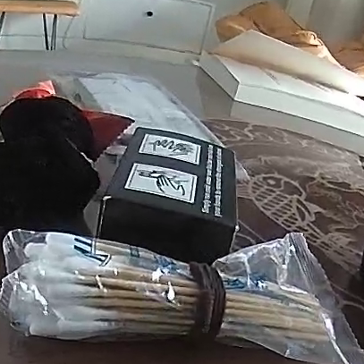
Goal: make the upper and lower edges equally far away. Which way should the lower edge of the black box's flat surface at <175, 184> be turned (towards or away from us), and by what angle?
Turn it away from us by 65°.

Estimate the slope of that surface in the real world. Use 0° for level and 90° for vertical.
1°.

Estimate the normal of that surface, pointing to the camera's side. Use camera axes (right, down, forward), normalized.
[0.23, -0.88, -0.41]

